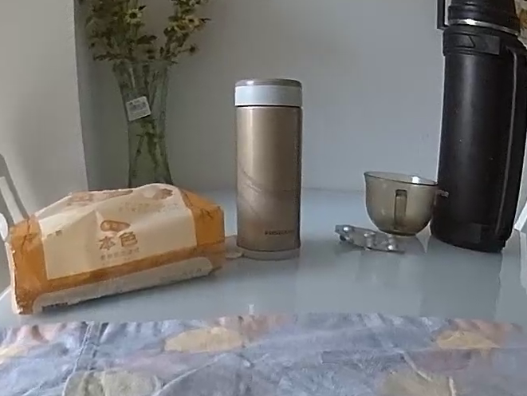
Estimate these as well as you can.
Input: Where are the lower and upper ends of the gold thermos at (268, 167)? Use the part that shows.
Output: (270, 258) and (266, 78)
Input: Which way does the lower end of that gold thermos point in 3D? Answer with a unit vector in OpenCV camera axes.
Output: (0.02, 0.99, 0.15)
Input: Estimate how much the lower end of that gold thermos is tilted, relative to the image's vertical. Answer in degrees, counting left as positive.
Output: -1
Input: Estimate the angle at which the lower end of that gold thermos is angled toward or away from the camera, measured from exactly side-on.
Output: Away from the camera by 5 degrees.
